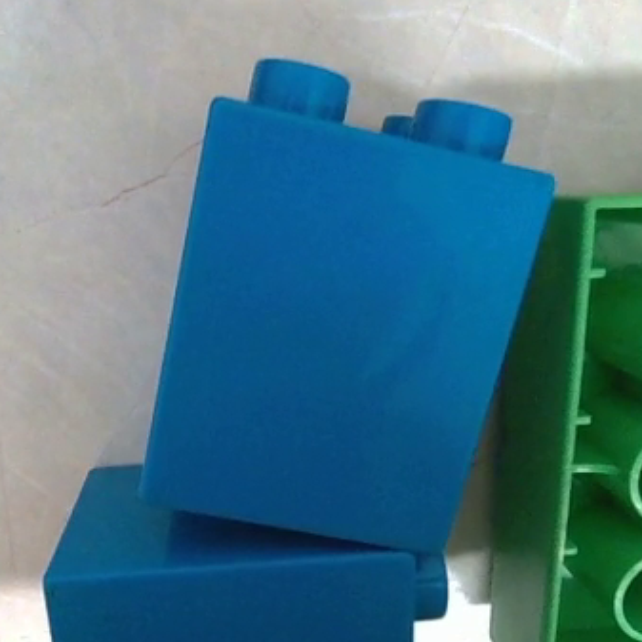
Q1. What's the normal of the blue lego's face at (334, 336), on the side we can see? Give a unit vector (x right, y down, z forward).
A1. (0.12, 0.17, -0.98)

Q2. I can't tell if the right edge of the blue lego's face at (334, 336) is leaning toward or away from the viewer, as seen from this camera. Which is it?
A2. Away

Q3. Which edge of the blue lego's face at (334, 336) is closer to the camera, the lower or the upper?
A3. Upper

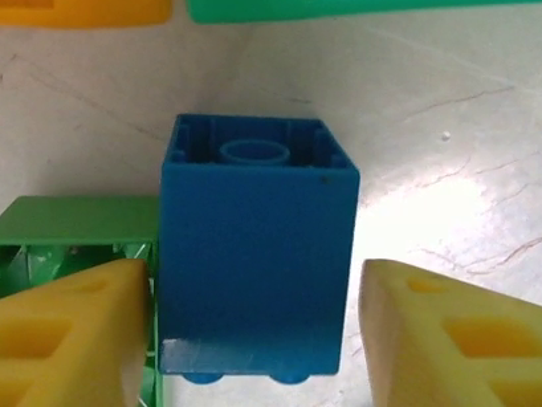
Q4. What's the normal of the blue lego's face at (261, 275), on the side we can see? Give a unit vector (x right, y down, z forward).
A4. (0.08, 0.33, -0.94)

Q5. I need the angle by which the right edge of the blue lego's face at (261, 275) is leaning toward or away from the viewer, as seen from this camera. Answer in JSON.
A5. {"direction": "away", "degrees": 4}

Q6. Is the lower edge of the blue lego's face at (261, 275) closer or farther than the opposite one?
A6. Farther

